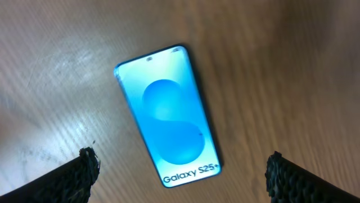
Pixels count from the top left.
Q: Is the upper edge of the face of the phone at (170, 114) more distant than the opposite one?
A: No.
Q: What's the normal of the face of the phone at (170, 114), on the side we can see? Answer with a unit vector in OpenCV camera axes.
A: x=0.02, y=0.27, z=-0.96
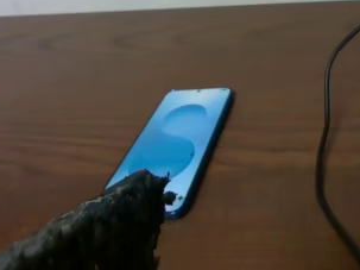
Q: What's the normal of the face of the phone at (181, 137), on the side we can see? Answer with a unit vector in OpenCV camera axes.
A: x=-0.29, y=-0.72, z=-0.63
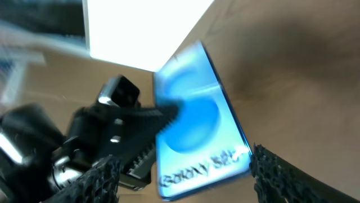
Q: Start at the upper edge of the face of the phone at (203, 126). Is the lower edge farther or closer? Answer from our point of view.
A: Closer.
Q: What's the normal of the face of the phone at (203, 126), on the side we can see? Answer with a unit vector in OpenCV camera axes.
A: x=-0.53, y=-0.53, z=-0.67
